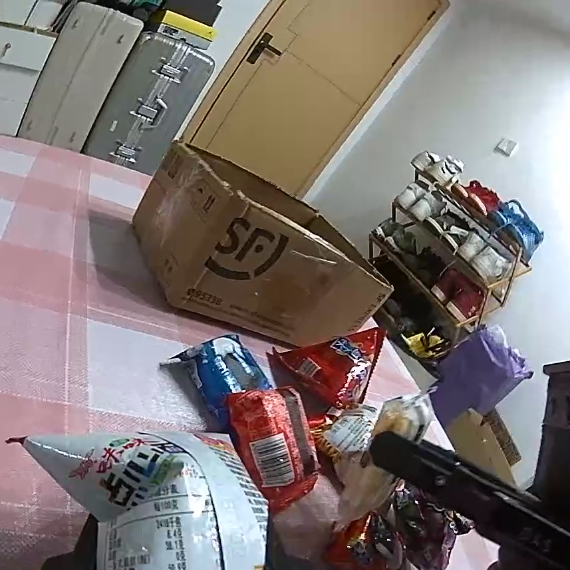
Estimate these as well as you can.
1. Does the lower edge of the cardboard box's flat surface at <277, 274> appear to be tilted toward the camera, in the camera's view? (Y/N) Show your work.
Normal (right, down, forward): [0.34, 0.58, -0.75]
Result: N
